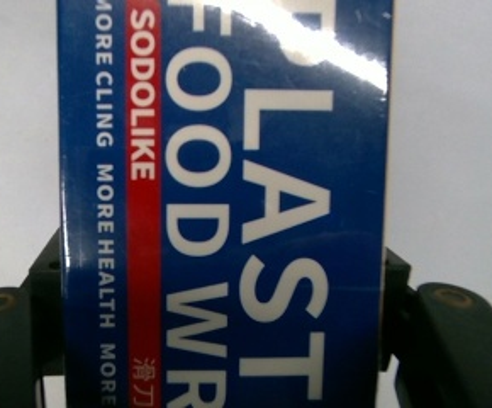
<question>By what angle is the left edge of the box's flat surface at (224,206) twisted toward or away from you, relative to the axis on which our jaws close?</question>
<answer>0°</answer>
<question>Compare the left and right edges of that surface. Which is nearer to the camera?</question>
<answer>The left edge</answer>
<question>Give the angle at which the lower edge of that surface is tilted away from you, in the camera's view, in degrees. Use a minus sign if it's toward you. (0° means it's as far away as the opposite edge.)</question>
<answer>5</answer>
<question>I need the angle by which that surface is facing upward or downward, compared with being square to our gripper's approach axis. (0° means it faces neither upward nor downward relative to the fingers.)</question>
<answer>Upward by 13°</answer>
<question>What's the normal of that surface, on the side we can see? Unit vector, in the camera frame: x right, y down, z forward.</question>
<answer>x=0.20, y=0.08, z=-0.98</answer>
